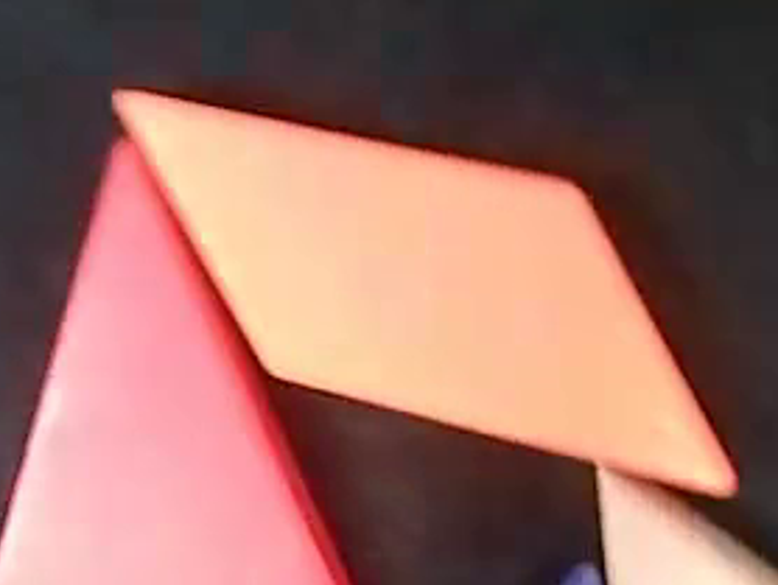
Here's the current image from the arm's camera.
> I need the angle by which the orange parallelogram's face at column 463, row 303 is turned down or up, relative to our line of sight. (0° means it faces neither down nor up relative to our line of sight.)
down by 6°
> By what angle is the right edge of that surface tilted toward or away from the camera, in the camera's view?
toward by 3°
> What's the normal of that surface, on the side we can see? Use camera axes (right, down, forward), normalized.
x=-0.10, y=0.09, z=-0.99
